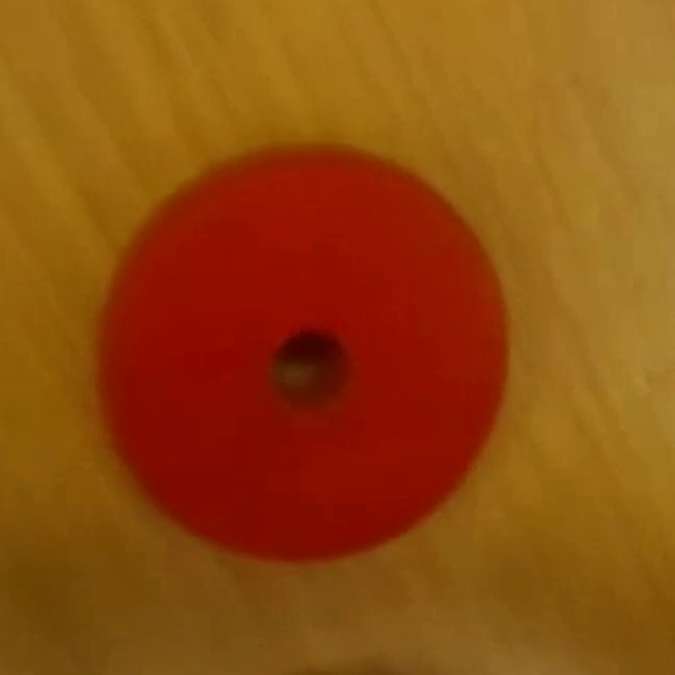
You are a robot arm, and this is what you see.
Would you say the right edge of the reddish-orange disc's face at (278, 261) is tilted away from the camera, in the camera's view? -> Yes
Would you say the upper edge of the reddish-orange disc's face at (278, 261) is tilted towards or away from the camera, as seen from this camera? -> Towards
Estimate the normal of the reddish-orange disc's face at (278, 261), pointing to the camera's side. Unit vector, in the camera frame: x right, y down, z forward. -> [0.19, 0.22, -0.96]
